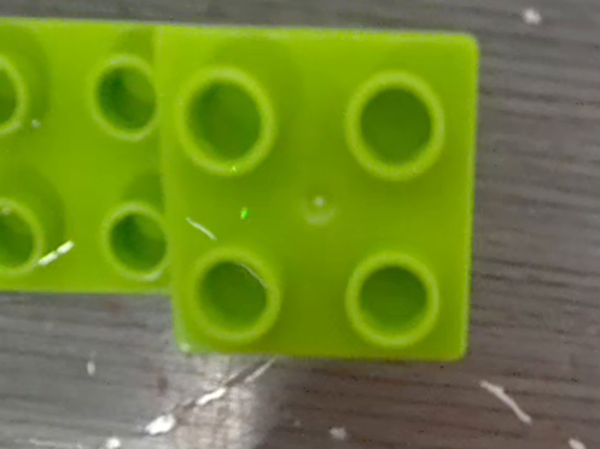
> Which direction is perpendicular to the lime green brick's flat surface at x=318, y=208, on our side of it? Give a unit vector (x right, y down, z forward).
x=-0.20, y=0.20, z=-0.96
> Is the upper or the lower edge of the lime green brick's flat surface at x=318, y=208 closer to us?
Upper.
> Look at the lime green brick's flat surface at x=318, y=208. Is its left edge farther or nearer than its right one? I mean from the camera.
Farther.
